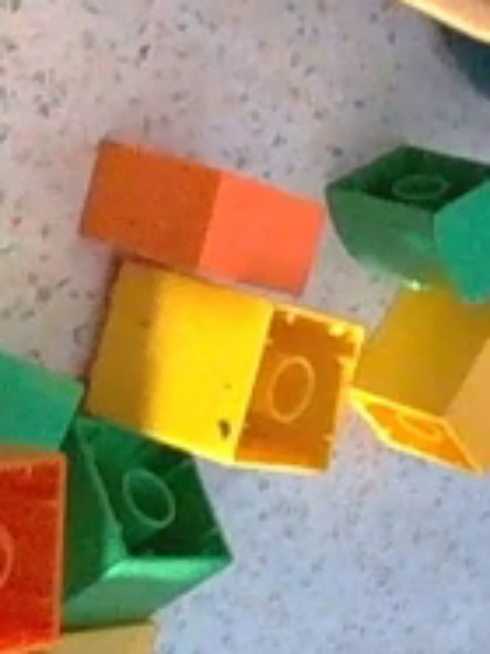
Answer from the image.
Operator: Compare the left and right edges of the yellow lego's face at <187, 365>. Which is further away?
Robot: The left edge
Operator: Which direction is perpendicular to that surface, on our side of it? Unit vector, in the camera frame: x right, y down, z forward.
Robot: x=-0.62, y=-0.13, z=-0.77
